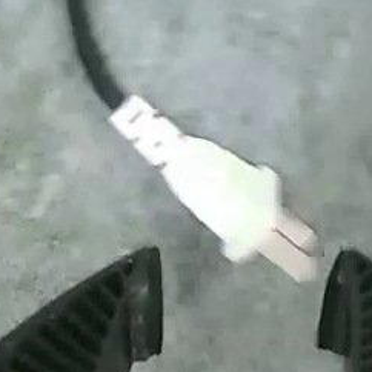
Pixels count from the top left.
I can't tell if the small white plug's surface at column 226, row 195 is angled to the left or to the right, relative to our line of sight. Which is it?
To the right.
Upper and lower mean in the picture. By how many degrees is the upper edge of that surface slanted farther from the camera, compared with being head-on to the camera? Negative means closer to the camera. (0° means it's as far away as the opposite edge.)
-27
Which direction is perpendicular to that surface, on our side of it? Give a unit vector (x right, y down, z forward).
(0.24, 0.42, -0.88)
